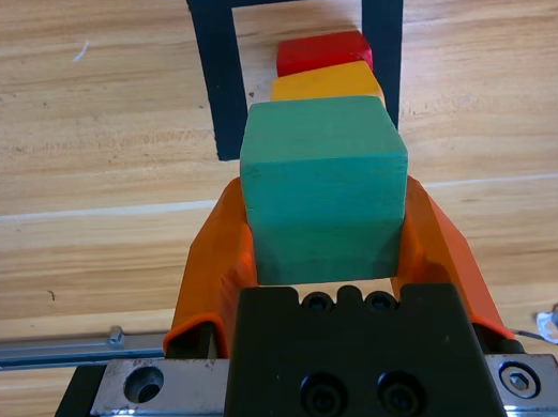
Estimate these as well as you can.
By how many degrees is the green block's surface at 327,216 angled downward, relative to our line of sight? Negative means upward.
40
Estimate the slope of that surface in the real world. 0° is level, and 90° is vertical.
4°.
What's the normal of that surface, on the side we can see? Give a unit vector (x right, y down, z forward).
x=-0.05, y=0.62, z=-0.78
